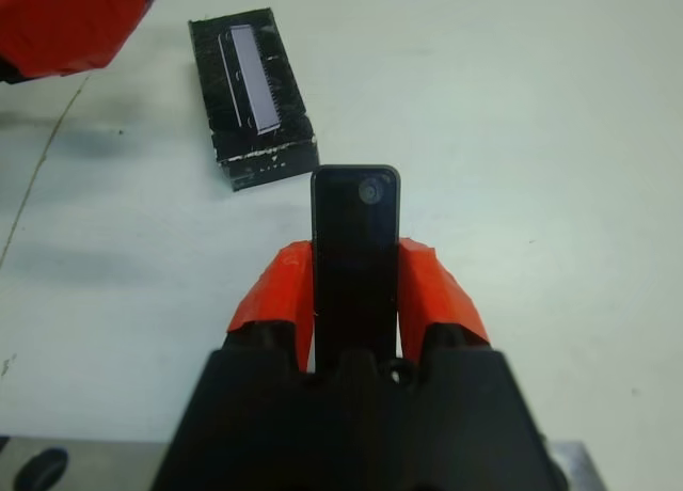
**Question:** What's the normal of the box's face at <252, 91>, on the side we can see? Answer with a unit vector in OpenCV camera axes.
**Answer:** [-0.01, -0.40, -0.92]

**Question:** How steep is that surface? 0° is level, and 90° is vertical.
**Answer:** 2 degrees

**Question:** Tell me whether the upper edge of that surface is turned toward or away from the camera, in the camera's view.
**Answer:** Away from the camera

